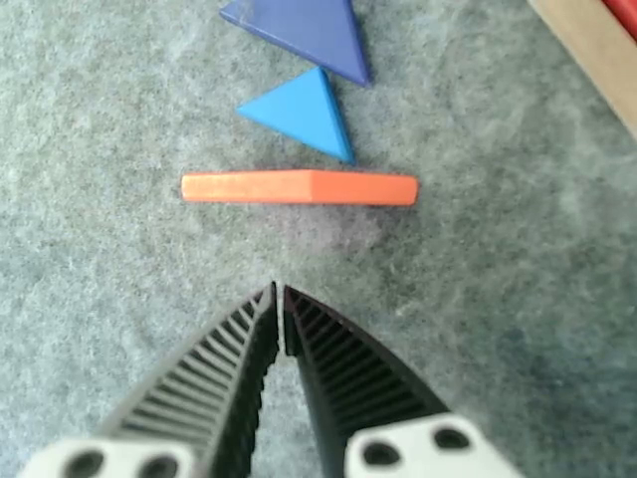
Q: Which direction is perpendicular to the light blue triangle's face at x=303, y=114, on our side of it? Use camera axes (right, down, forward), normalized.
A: [-0.37, -0.03, -0.93]
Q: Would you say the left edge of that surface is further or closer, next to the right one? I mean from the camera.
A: further
